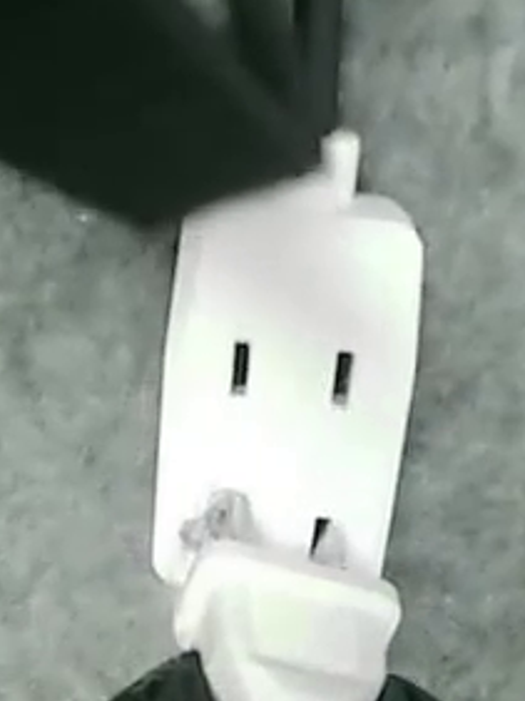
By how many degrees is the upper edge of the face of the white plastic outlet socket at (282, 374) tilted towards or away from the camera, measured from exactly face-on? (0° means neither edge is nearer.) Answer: towards by 16°
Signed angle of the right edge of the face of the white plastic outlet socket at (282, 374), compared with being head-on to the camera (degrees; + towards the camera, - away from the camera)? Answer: -2
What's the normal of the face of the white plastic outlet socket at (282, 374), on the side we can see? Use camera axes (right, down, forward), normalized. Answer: [0.01, 0.25, -0.97]
